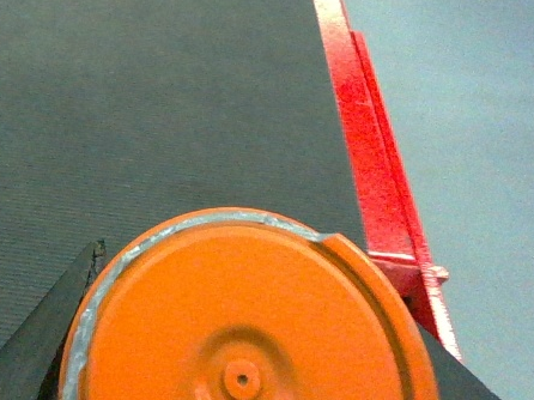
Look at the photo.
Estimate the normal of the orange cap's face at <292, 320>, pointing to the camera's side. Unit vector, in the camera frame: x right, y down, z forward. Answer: x=0.23, y=-0.29, z=-0.93
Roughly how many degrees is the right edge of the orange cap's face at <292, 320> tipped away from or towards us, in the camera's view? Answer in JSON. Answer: {"direction": "away", "degrees": 16}
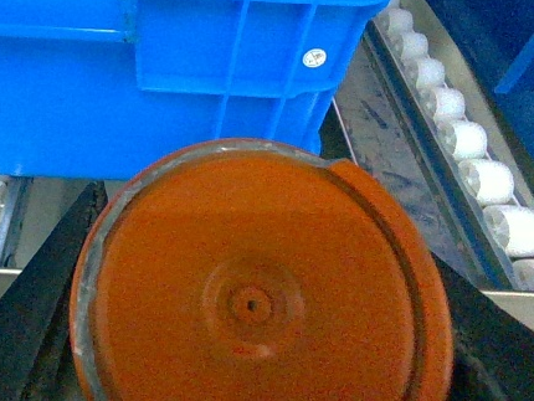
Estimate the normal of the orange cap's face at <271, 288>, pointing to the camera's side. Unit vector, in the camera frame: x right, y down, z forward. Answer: x=0.19, y=-0.10, z=-0.98
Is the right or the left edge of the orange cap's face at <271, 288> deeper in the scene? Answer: the right edge
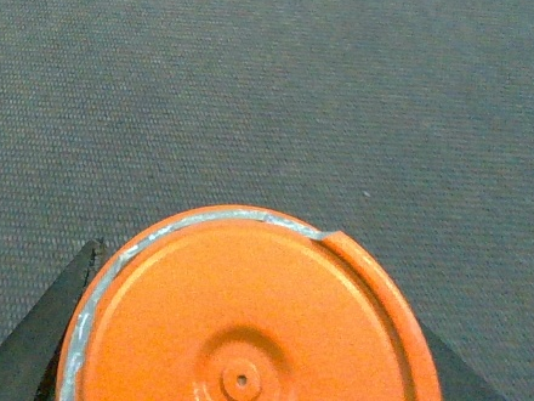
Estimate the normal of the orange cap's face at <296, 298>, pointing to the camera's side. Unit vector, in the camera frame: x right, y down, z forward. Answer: x=0.21, y=-0.40, z=-0.89
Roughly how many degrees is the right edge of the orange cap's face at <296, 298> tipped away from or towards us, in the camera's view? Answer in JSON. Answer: {"direction": "away", "degrees": 16}
